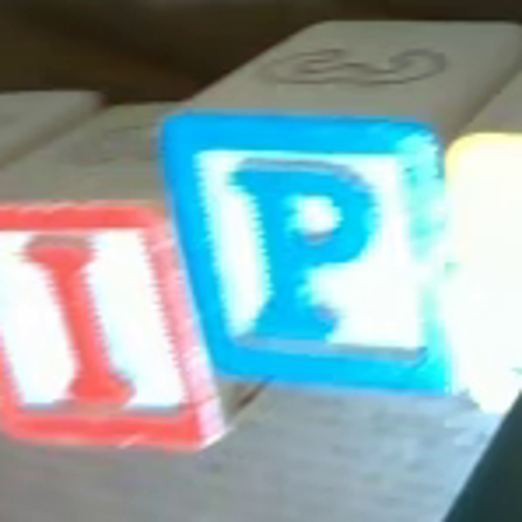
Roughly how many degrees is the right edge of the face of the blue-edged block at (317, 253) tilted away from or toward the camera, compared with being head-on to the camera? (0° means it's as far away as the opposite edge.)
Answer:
29° toward
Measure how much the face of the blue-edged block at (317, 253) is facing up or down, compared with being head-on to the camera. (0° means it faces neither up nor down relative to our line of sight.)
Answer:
30° down
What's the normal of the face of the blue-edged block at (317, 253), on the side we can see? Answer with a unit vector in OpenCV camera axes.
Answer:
[-0.46, 0.46, -0.76]
